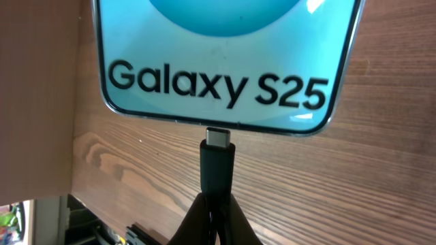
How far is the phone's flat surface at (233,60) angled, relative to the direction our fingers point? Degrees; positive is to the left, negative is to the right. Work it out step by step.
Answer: Normal (right, down, forward): [-0.15, 0.27, -0.95]
Fingers: [0.00, -0.42, 0.91]
Result: 9
